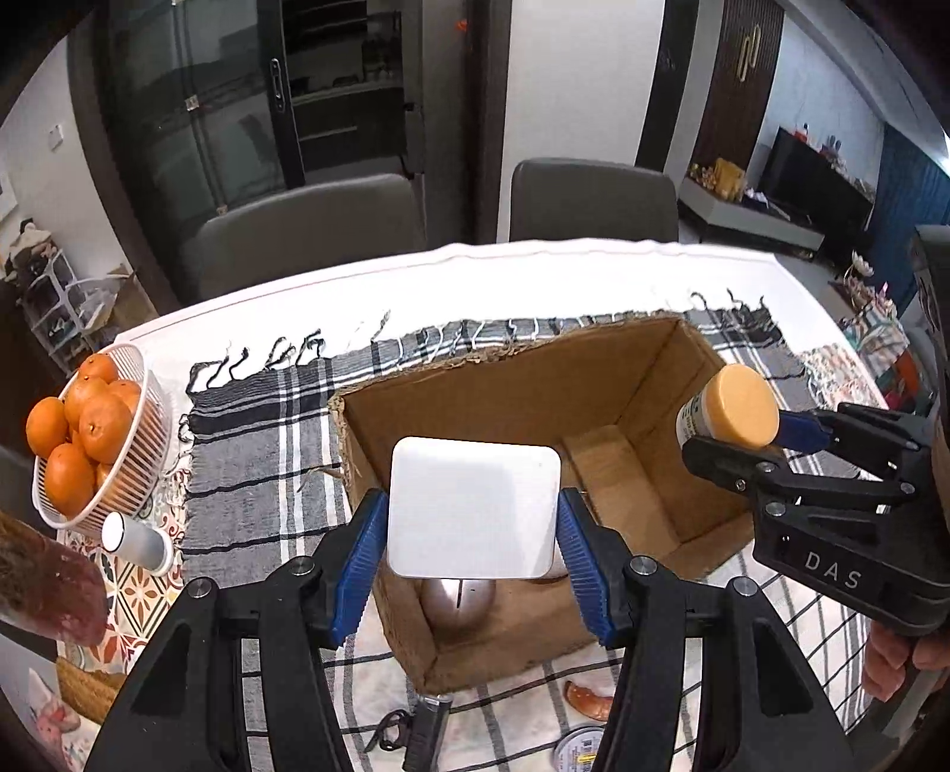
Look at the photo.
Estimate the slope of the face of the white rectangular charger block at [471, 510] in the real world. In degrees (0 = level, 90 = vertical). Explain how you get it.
Normal (right, down, forward): [0.16, -0.17, -0.97]
Up: [0.03, -0.60, -0.80]
Result: 28°
